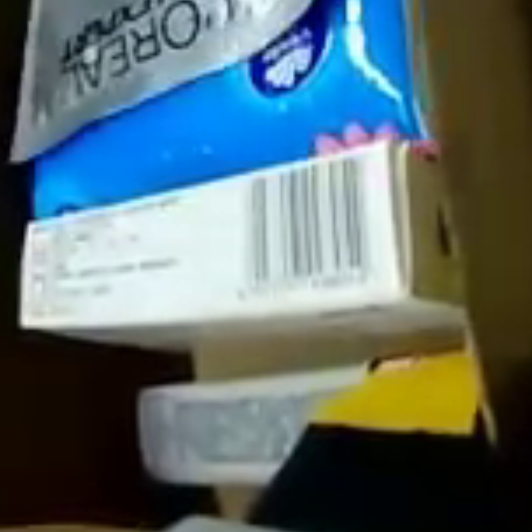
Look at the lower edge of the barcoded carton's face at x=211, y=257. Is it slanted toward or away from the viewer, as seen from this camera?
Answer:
Toward.
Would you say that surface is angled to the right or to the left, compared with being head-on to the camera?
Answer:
Left.
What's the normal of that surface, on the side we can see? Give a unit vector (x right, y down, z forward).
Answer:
[-0.63, -0.12, -0.77]
